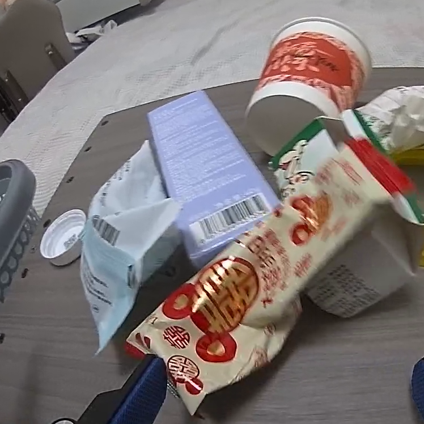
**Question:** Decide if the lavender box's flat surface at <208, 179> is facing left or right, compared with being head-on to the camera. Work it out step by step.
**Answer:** Normal (right, down, forward): x=-0.32, y=-0.66, z=-0.67
Result: left

